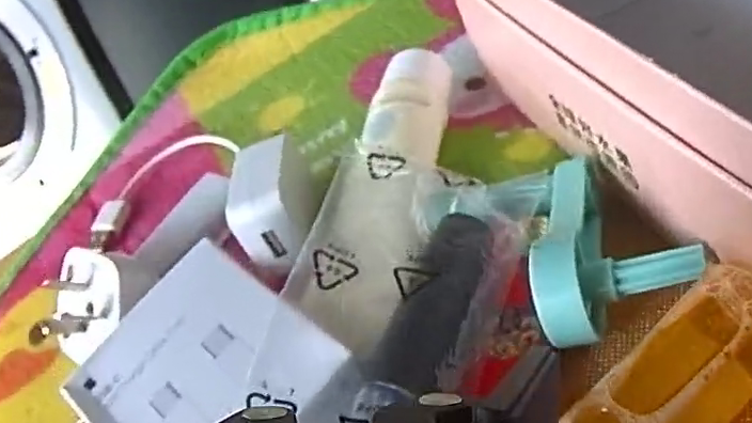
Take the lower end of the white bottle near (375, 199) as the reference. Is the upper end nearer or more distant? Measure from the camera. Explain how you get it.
Ends: upper (432, 52); lower (325, 348)
Axis, lower to upper (right, down, forward): (0.23, -0.62, 0.75)
Result: more distant
